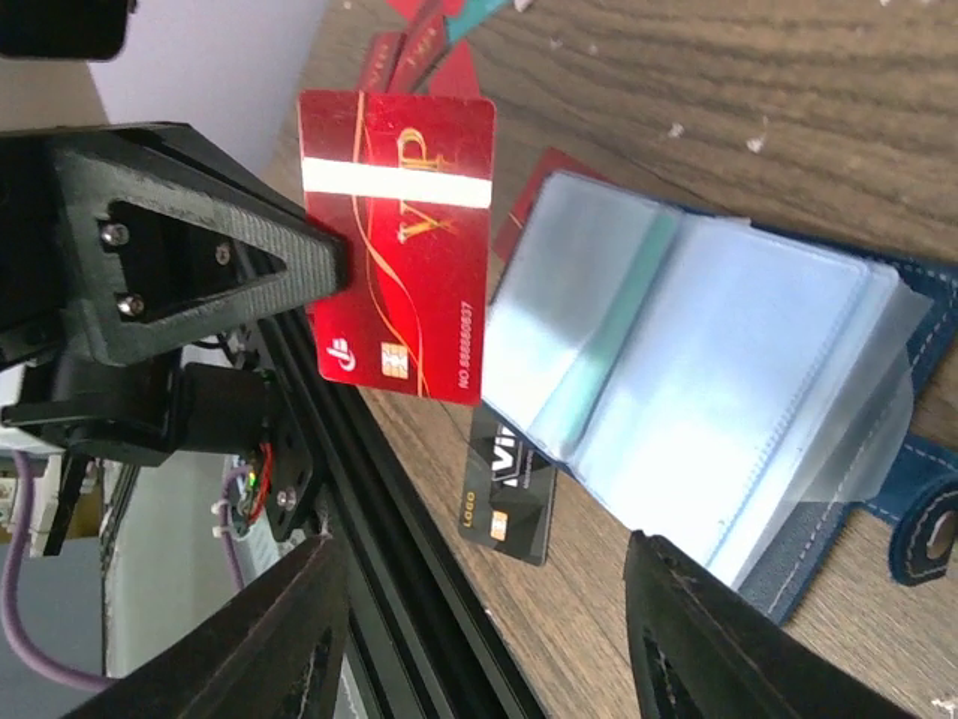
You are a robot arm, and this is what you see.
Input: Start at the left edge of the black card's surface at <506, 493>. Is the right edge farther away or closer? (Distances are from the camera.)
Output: closer
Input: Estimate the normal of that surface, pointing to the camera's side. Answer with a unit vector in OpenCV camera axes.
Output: (-0.76, -0.17, -0.63)
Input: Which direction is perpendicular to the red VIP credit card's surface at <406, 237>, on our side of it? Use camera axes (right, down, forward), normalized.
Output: (-0.28, 0.39, -0.88)
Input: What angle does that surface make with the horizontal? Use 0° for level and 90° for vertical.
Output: 45 degrees
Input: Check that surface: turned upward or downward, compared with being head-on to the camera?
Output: down
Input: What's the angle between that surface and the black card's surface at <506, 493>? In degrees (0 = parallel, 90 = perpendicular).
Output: 45 degrees
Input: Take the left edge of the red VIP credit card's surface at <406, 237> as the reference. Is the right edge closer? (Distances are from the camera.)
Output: yep
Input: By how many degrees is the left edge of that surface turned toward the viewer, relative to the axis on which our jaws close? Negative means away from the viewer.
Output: -16
